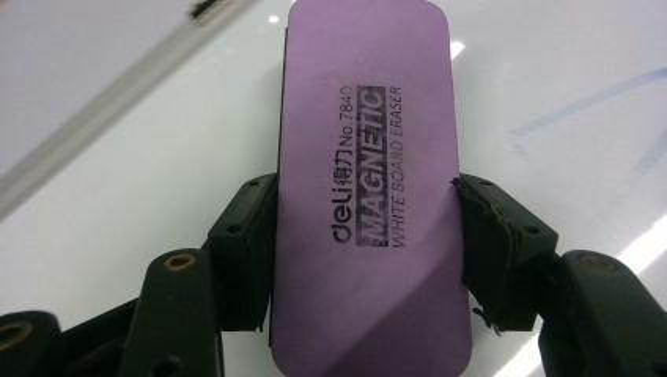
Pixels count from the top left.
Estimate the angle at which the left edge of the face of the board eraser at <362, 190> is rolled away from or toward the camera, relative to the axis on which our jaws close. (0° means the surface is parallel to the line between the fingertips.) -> 2° toward the camera
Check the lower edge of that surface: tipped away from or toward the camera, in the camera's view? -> toward the camera
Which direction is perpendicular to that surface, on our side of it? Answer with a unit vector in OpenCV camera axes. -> [0.04, -0.21, -0.98]
